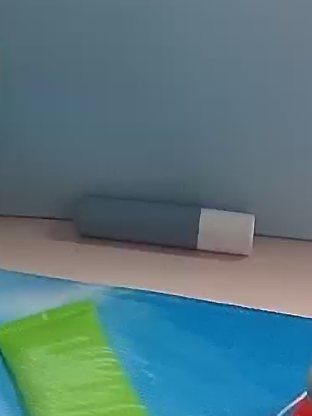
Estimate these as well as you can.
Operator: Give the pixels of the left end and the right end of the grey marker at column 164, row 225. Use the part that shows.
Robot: column 74, row 215 and column 253, row 236
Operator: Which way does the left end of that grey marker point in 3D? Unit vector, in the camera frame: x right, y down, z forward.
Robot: [-0.98, -0.11, 0.14]
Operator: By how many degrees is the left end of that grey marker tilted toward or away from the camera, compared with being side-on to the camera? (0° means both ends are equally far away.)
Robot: 7 degrees away from the camera.
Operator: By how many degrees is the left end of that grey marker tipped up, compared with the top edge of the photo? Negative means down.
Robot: 7
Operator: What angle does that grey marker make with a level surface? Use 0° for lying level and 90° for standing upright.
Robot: 0 degrees.
